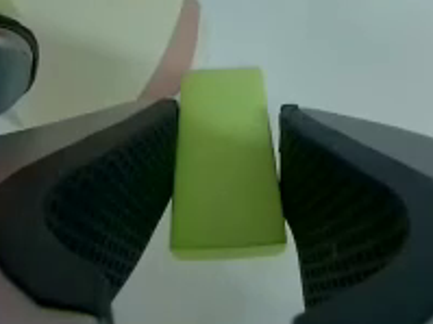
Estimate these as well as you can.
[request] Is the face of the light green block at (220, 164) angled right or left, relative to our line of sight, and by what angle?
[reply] 0 degrees.
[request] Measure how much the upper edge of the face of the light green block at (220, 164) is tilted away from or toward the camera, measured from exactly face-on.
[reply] 28 degrees away.
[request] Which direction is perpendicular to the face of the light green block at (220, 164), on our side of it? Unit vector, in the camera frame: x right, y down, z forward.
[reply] x=-0.01, y=-0.48, z=-0.88
